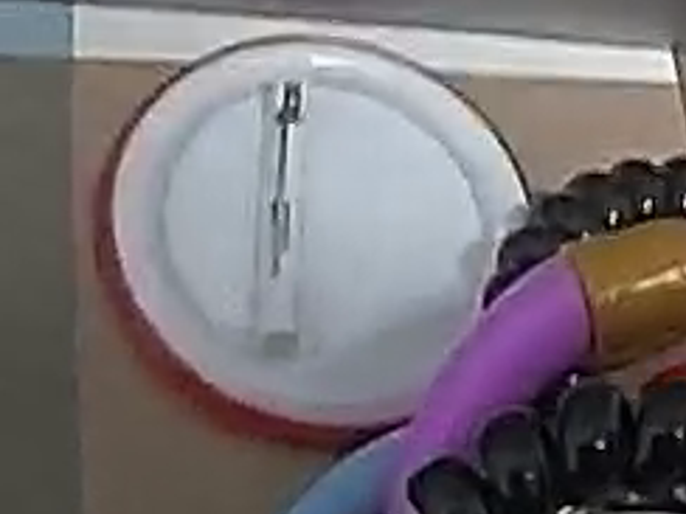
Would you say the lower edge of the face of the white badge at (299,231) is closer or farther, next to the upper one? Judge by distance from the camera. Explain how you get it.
Normal (right, down, forward): x=0.20, y=-0.43, z=-0.88
Result: closer

